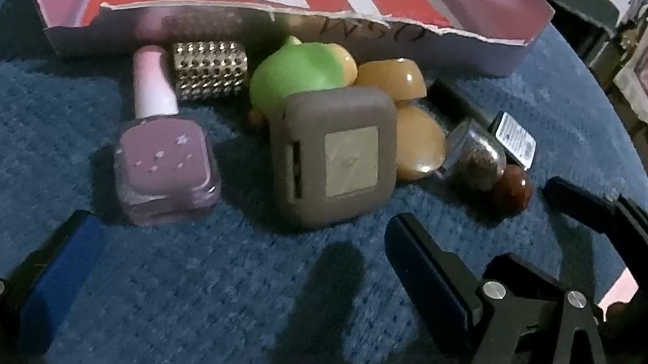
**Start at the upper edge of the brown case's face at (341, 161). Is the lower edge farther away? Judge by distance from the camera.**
yes

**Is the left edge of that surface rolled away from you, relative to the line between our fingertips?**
no

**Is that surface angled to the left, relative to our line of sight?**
no

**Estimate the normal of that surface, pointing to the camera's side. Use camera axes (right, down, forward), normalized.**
[0.48, 0.24, -0.84]

